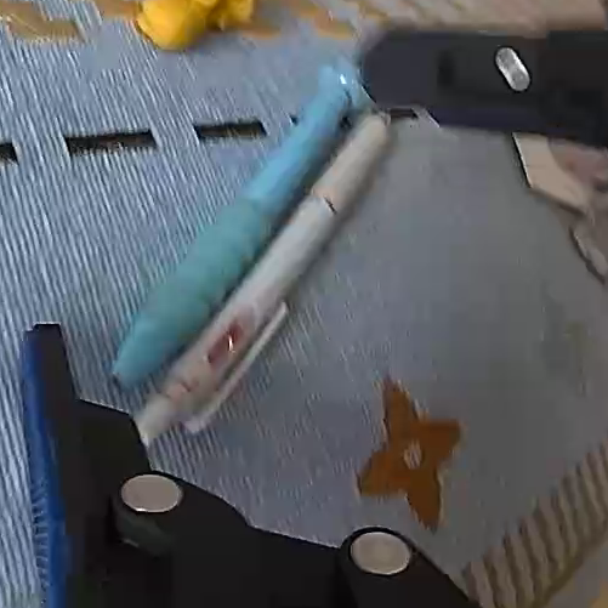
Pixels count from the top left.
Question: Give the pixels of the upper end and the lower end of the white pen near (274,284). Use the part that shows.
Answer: (382,113) and (152,447)

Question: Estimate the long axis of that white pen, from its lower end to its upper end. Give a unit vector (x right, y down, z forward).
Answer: (0.40, -0.63, 0.67)

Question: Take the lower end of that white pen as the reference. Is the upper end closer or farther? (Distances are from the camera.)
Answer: farther

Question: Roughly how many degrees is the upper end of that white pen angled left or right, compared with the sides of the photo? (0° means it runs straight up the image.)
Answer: right by 35°

